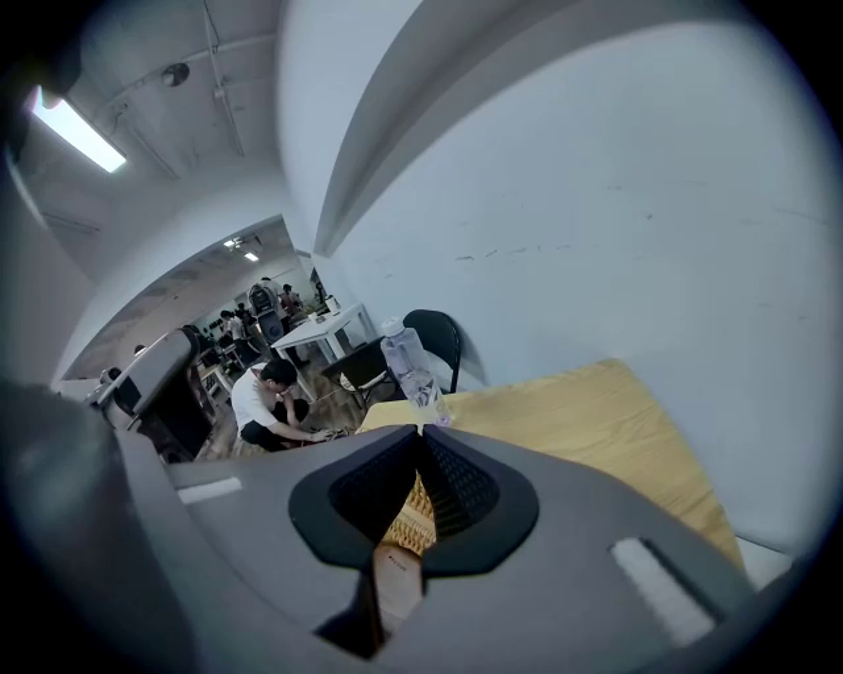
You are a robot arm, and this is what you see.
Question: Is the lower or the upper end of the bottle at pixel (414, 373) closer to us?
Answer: The upper end

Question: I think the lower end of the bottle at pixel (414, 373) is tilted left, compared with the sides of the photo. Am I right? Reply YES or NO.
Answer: NO

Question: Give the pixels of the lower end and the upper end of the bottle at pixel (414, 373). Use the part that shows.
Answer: (440, 429) and (389, 319)

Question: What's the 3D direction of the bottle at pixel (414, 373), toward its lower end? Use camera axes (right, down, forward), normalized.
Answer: [0.35, 0.87, 0.34]

